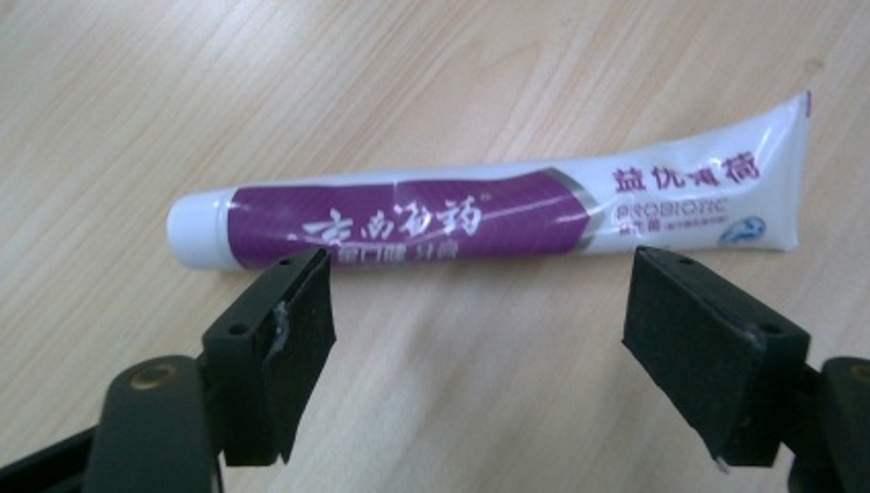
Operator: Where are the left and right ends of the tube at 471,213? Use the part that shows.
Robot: 167,235 and 812,190
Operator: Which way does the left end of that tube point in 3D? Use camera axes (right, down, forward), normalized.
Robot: x=-0.99, y=0.06, z=0.13
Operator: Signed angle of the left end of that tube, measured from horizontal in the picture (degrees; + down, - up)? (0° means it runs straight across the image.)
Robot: 4
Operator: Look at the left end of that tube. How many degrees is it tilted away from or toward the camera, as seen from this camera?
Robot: 4 degrees away from the camera
